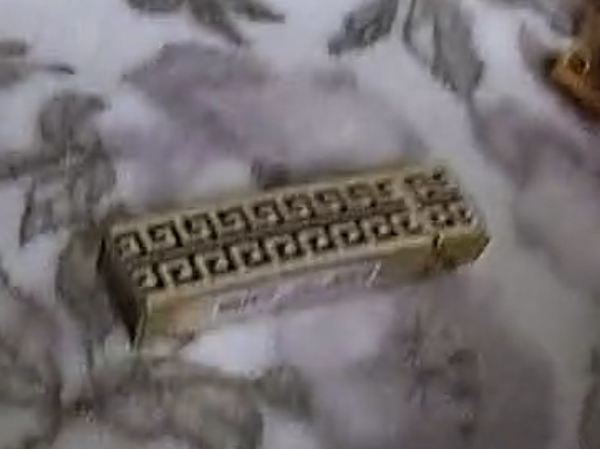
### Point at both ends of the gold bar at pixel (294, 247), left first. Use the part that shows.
(109, 297) and (480, 208)

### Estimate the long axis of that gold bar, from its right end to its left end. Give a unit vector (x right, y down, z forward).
[-0.85, 0.22, -0.48]

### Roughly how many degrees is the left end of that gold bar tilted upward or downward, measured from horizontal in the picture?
13° down

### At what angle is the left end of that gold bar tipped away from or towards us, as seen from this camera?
29° towards

